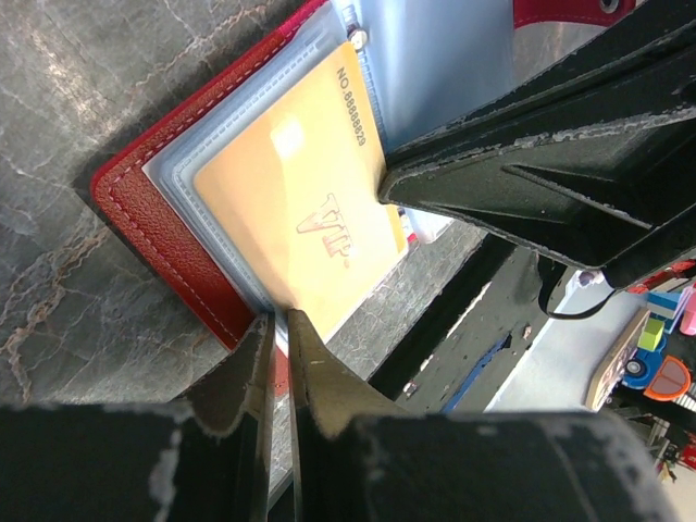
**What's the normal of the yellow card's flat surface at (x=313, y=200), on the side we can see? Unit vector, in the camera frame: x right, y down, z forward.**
(0.69, 0.36, -0.63)

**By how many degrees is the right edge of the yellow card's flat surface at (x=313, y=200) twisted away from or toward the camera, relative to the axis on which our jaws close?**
away from the camera by 37°

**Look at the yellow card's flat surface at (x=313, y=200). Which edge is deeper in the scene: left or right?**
the right edge

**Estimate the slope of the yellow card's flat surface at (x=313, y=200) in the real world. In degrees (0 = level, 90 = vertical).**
4°

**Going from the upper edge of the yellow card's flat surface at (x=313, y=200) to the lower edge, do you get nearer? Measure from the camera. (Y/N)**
N

